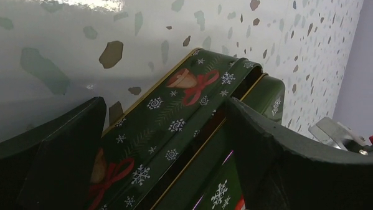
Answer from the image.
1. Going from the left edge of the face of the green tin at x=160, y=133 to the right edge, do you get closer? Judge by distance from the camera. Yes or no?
Yes
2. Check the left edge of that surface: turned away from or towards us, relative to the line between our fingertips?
Away from us
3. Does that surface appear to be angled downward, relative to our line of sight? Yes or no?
No
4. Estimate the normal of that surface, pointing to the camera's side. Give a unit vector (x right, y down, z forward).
(-0.26, -0.66, -0.70)
